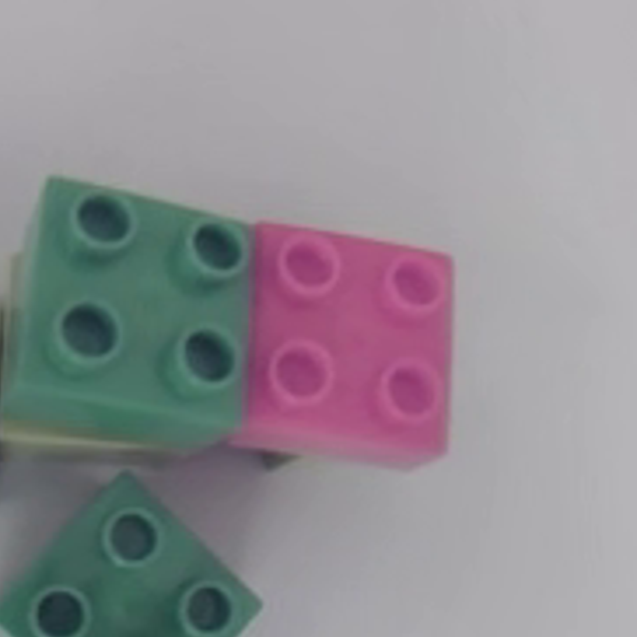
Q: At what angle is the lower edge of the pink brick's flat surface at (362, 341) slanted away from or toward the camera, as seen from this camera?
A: Toward by 18 degrees.
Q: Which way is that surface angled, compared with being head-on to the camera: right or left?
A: Right.
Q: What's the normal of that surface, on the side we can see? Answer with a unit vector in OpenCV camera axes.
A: (0.28, -0.32, -0.91)
